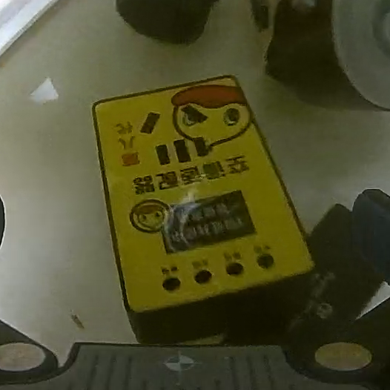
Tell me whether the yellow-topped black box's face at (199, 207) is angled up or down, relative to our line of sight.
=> Up
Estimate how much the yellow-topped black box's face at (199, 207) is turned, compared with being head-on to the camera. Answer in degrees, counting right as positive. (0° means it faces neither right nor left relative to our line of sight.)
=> -2
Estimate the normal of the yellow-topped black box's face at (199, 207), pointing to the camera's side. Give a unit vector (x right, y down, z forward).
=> x=-0.04, y=-0.59, z=-0.81
